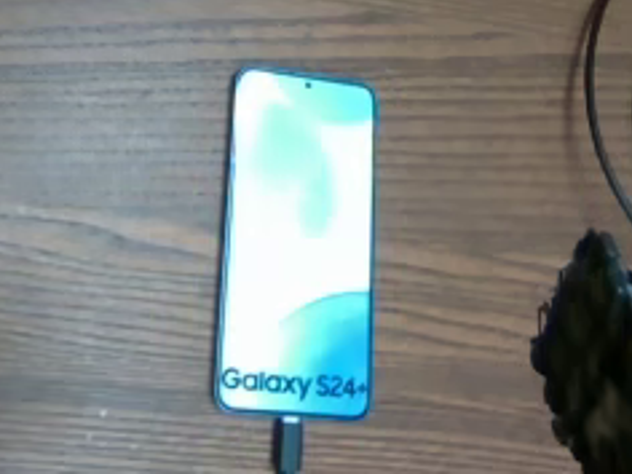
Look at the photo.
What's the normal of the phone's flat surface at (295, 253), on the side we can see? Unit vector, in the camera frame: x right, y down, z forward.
x=0.38, y=-0.03, z=-0.92
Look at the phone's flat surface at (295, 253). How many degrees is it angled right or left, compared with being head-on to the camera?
Right by 21°
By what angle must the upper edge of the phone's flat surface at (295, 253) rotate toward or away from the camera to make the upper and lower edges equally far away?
Turn it toward the camera by 1°
